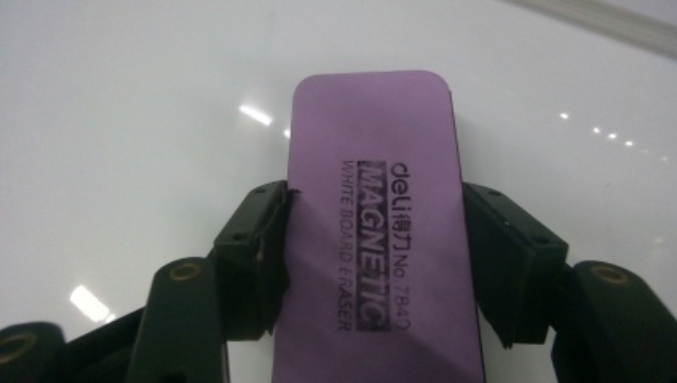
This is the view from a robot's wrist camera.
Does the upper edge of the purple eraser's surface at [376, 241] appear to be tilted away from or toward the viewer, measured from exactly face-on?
away
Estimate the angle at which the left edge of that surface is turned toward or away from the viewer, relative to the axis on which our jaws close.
away by 5 degrees
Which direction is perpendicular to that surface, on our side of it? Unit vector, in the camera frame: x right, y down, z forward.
(-0.08, -0.31, -0.95)
